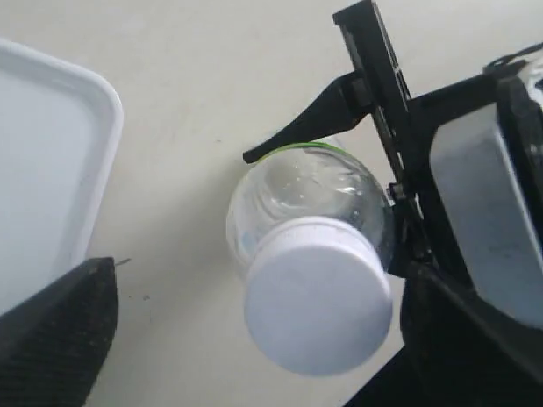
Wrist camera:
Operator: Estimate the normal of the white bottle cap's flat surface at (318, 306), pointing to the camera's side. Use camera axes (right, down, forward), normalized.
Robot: (-0.05, 0.25, -0.97)
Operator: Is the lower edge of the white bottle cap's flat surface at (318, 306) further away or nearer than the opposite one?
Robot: Further away.
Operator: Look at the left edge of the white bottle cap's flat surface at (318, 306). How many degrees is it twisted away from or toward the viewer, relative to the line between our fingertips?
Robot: 5 degrees away.
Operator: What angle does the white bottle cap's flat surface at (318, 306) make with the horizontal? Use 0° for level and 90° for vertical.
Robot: 20 degrees.
